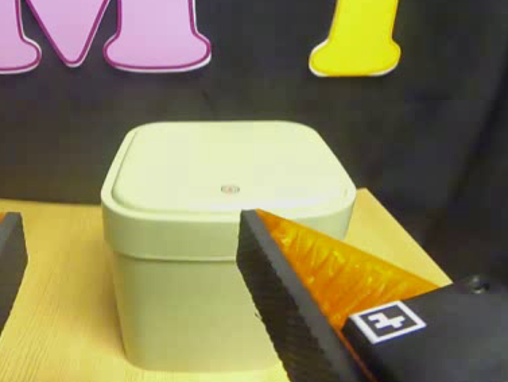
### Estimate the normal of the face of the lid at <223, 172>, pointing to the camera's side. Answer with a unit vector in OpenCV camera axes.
(0.06, -0.86, -0.50)

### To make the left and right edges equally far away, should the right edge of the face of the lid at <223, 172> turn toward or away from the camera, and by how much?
Turn it toward the camera by 4°

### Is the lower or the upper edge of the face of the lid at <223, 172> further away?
Upper

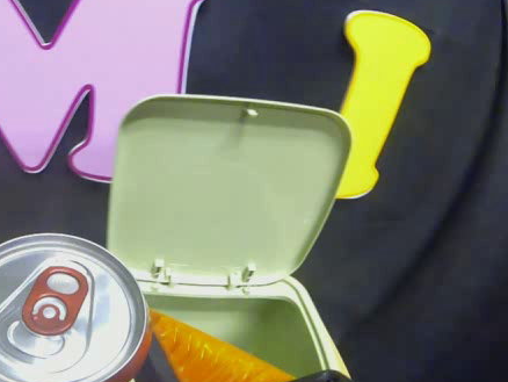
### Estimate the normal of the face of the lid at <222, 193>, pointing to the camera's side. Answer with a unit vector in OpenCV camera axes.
(0.27, 0.49, -0.83)

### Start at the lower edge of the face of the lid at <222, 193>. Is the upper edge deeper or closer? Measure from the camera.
Closer

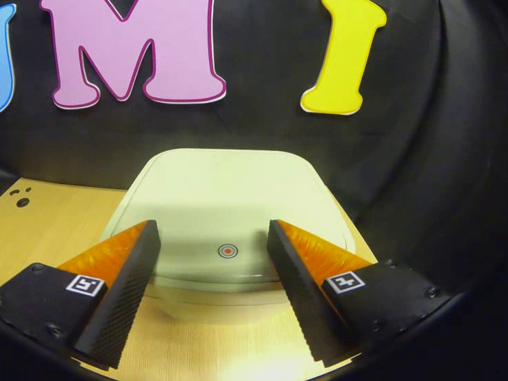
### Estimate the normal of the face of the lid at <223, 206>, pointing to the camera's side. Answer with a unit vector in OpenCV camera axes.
(0.12, -0.75, -0.65)

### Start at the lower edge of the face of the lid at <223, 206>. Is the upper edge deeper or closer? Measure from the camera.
Deeper

